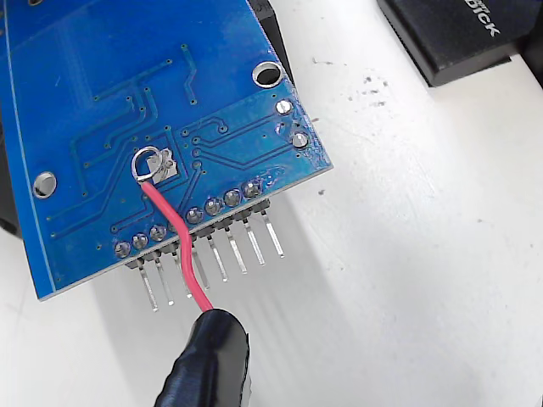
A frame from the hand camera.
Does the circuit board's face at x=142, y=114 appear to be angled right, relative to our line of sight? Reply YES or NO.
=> NO
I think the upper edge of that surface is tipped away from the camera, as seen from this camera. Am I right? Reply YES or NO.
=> YES
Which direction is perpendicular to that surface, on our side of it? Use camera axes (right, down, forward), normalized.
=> [-0.22, -0.29, -0.93]
